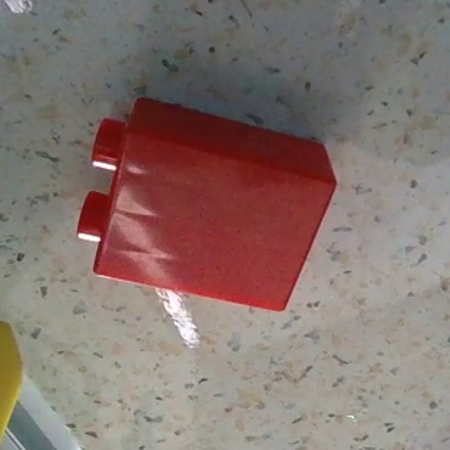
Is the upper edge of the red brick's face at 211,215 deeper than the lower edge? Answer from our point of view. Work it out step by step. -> Normal (right, down, forward): (-0.01, 0.55, -0.84)
Result: Nope
